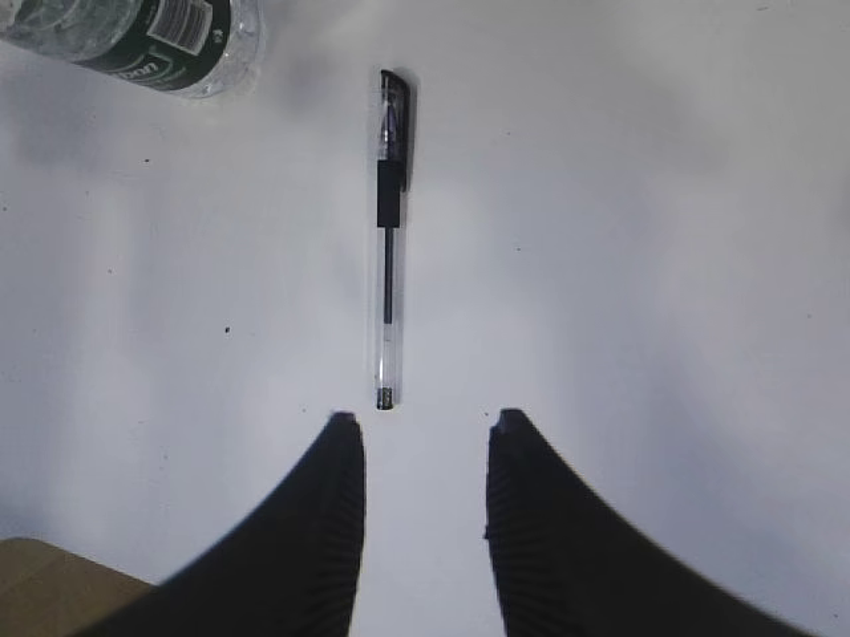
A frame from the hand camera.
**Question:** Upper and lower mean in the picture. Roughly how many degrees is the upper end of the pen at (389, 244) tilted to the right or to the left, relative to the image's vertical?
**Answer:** To the right by 1°.

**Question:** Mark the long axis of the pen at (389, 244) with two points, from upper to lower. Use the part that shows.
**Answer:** (393, 71) and (385, 409)

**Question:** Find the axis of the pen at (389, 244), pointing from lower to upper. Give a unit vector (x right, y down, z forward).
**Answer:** [0.03, -0.98, -0.20]

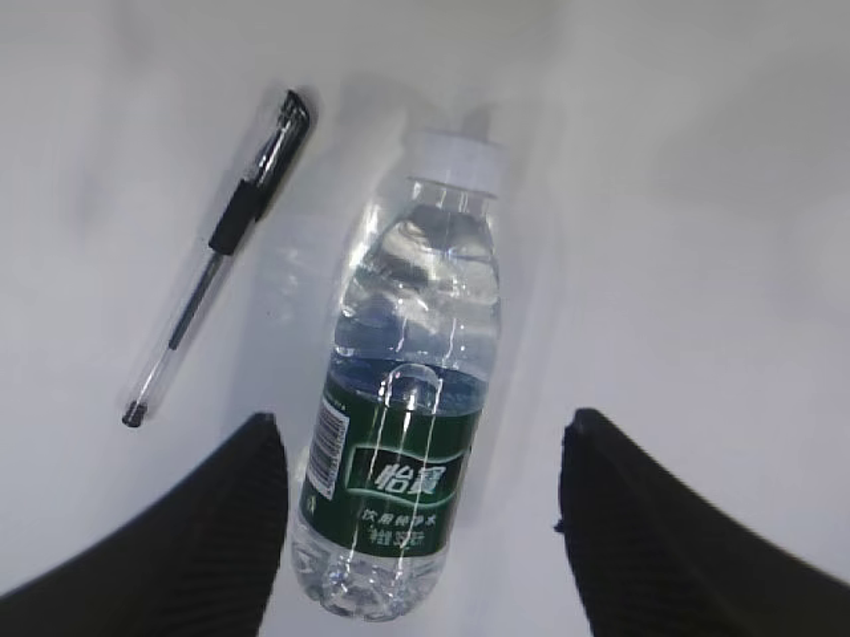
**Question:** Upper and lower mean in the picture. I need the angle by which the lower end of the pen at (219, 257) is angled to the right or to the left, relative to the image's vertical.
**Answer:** To the left by 29°.

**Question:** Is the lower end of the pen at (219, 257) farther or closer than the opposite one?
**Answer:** Farther.

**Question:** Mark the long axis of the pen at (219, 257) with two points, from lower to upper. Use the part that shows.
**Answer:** (127, 425) and (305, 98)

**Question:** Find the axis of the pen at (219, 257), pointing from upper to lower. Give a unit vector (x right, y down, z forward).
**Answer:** [-0.52, 0.82, 0.24]

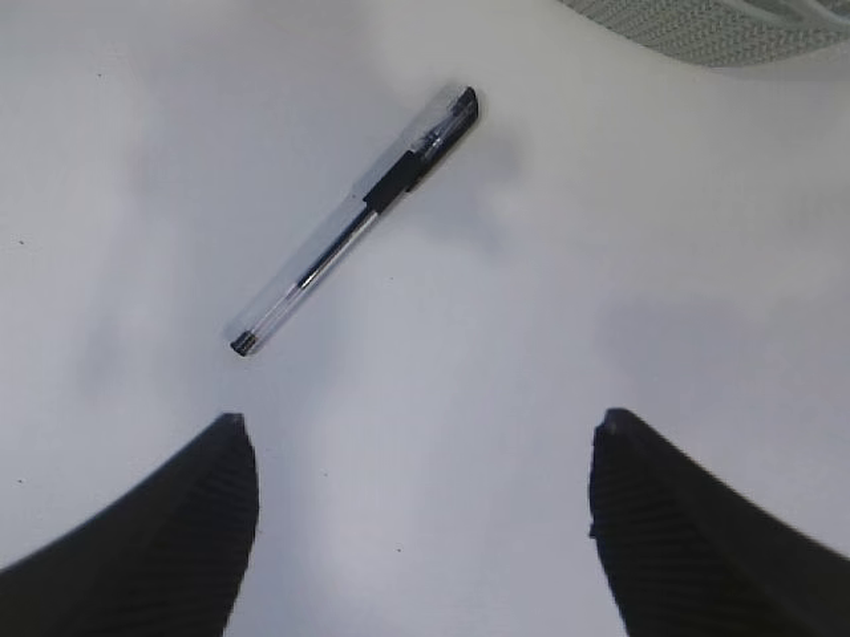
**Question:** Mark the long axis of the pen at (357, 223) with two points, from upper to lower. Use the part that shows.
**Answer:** (477, 93) and (236, 353)

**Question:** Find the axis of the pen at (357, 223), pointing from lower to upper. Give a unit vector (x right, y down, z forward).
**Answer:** [0.68, -0.74, -0.01]

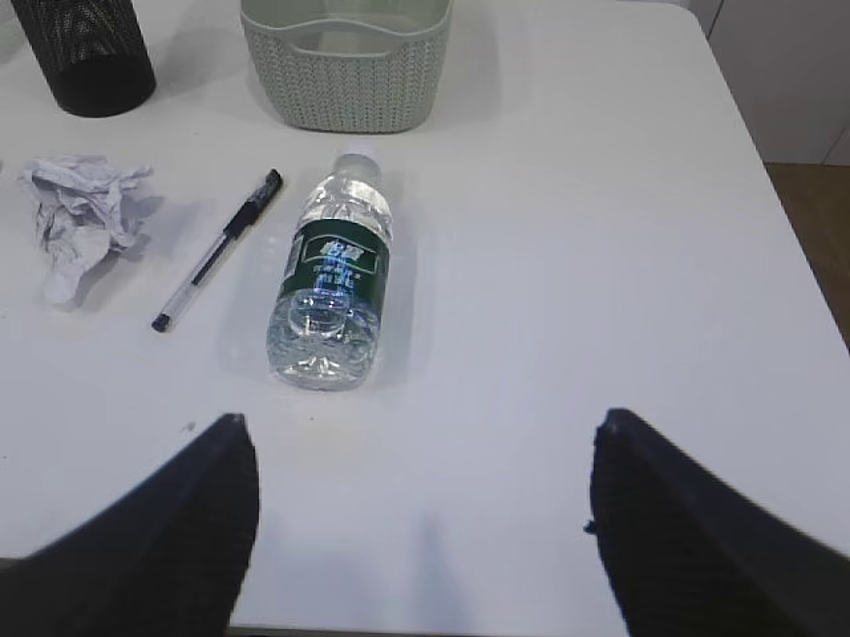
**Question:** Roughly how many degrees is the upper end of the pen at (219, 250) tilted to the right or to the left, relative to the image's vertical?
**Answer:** To the right by 38°.

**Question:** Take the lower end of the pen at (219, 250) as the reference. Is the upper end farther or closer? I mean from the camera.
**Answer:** Farther.

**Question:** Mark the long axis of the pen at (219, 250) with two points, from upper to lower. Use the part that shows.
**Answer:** (279, 173) and (156, 330)

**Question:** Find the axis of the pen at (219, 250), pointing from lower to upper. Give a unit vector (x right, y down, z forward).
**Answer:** [0.39, -0.78, 0.49]

